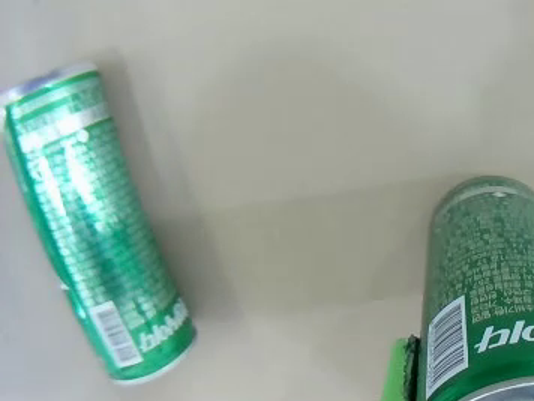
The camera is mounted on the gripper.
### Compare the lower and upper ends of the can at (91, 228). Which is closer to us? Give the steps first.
Ends: upper (46, 74); lower (156, 375)
Axis, lower to upper (right, down, forward): (-0.30, -0.93, -0.21)
Result: Upper.

